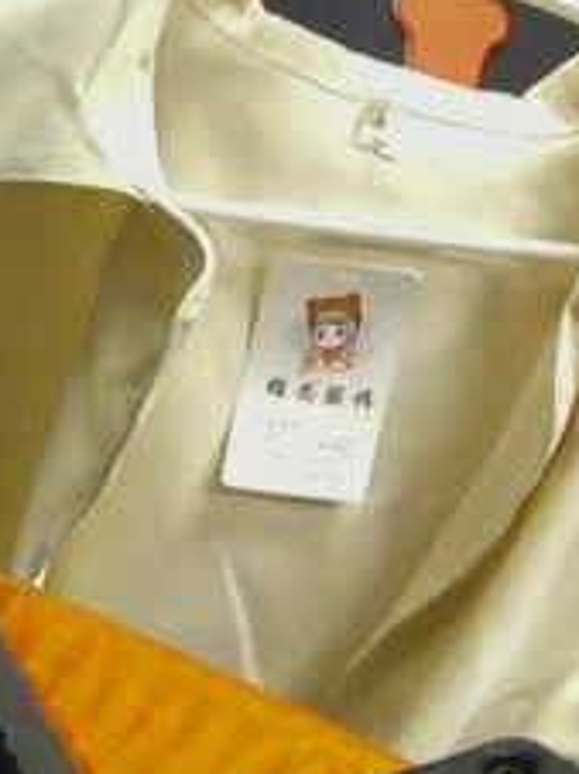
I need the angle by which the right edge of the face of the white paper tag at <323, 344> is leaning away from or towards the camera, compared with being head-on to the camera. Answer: 6° away
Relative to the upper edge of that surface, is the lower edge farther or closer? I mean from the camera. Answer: Farther
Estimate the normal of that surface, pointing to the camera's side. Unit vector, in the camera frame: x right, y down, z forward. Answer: [0.06, 0.27, -0.96]
